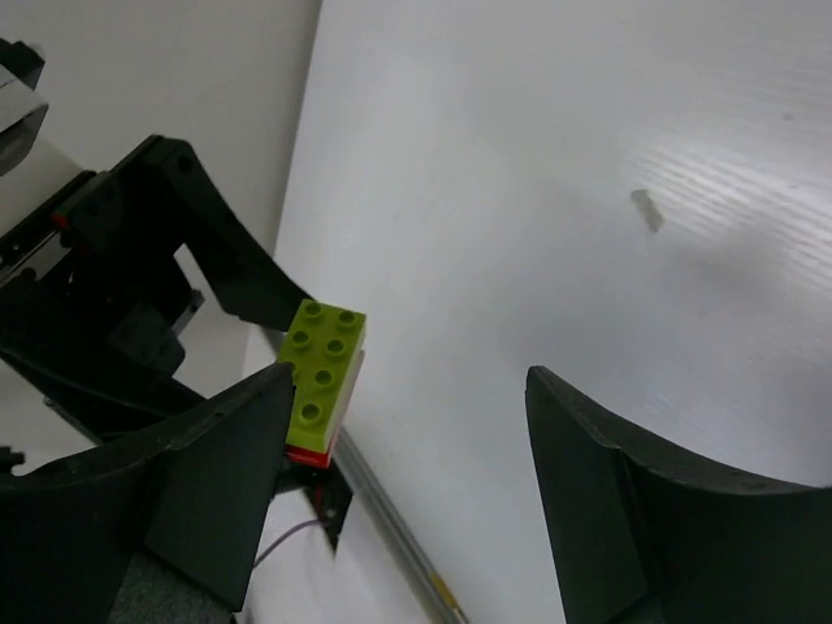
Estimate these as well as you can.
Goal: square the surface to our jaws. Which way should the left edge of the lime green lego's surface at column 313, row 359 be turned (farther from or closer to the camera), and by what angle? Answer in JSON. {"turn": "farther", "degrees": 6}
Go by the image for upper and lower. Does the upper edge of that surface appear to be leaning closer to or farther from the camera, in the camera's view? Farther
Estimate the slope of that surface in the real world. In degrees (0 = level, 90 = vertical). 66°
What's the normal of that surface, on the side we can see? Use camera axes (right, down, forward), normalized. x=0.08, y=-0.58, z=-0.81
